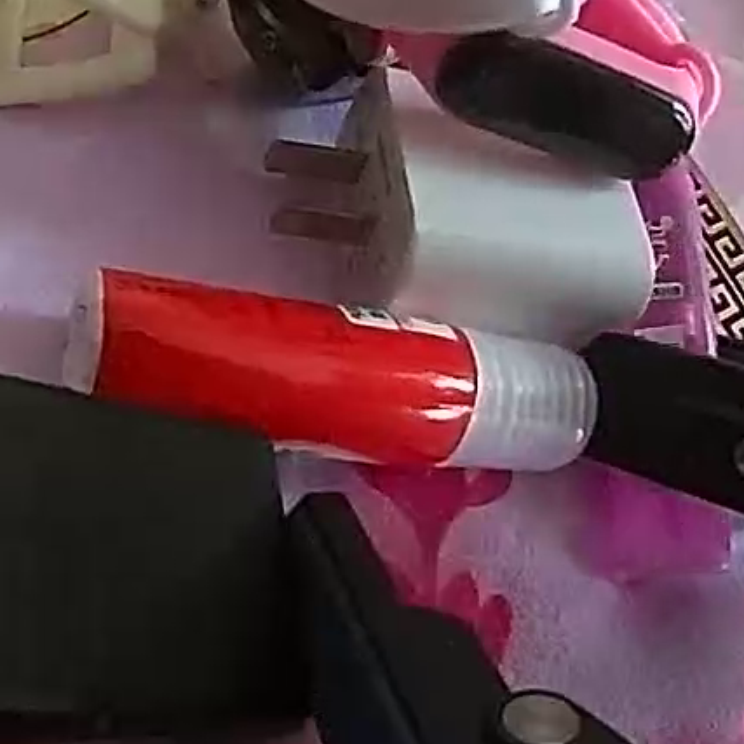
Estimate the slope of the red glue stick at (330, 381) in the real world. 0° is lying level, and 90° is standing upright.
6 degrees.

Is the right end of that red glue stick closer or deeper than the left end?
Deeper.

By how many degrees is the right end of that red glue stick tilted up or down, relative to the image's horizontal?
Down by 11 degrees.

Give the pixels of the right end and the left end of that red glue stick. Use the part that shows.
(592, 429) and (68, 328)

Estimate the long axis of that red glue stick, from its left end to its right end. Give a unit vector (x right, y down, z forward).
(0.88, 0.18, 0.44)

